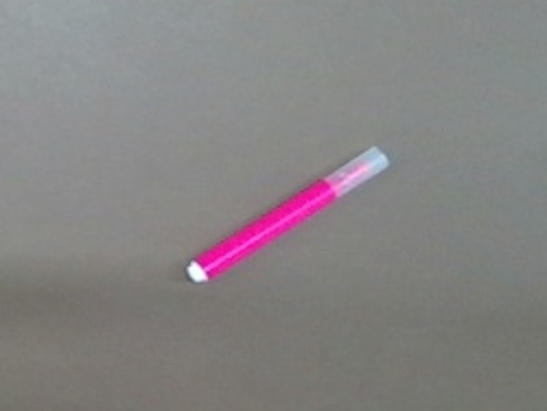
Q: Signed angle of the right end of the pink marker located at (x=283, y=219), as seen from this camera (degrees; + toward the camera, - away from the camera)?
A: -15
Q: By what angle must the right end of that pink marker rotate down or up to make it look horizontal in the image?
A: Turn it 32 degrees down.
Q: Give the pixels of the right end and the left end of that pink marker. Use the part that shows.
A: (x=385, y=155) and (x=190, y=277)
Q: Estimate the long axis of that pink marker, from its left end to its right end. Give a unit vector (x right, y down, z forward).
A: (0.81, -0.53, 0.25)
